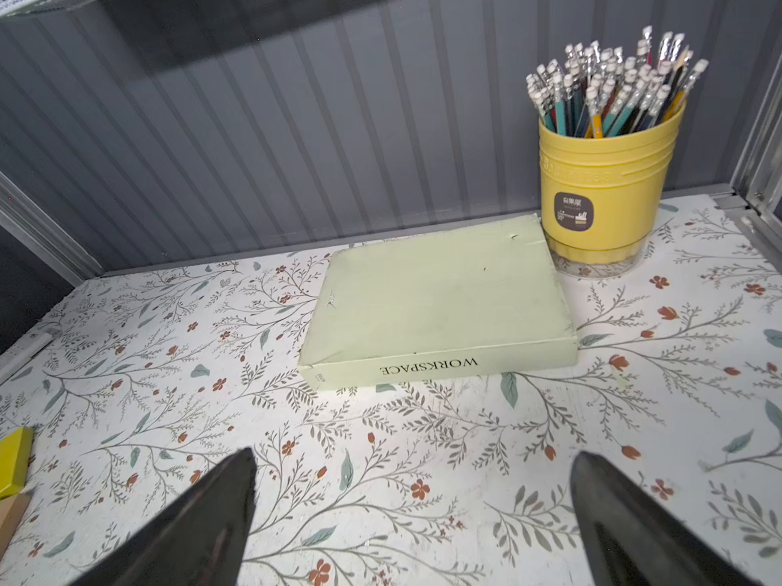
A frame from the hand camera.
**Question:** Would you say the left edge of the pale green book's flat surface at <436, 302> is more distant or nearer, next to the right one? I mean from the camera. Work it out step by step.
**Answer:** Normal (right, down, forward): [-0.29, -0.69, -0.66]
Result: more distant

